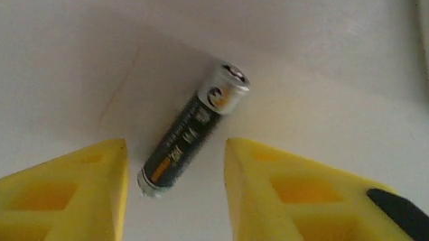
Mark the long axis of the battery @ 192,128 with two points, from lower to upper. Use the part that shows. 144,193 and 237,68
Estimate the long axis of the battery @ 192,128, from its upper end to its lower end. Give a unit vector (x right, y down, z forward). [-0.55, 0.69, 0.47]
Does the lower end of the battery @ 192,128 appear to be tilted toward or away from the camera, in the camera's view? away
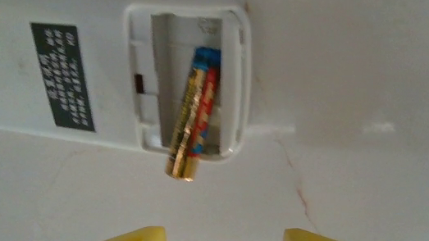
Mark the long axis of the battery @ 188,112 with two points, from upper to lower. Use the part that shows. 204,46 and 172,177
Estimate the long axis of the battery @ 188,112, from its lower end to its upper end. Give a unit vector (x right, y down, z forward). [0.25, -0.93, -0.28]
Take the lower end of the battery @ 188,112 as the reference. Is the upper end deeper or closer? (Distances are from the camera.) closer
